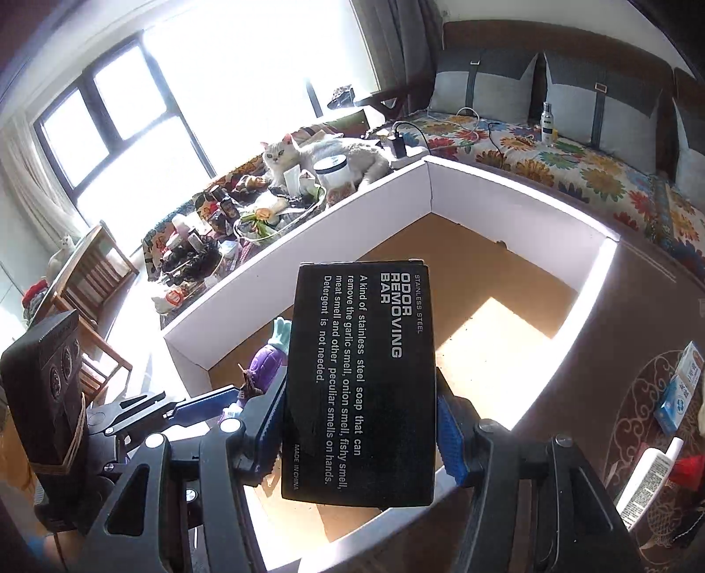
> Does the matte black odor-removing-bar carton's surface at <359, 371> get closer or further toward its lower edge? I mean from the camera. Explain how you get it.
Normal (right, down, forward): [-0.08, -0.46, -0.88]
Result: Closer
